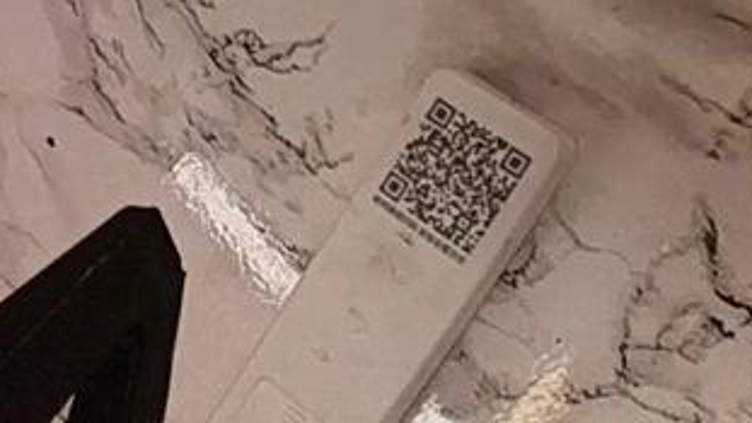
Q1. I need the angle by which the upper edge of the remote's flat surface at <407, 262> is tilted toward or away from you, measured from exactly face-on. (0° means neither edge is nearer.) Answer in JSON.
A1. {"direction": "toward", "degrees": 8}

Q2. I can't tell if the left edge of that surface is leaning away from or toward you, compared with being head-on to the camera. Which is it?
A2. Away.

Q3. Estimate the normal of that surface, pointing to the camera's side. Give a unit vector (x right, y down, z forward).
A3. (-0.39, 0.06, -0.92)

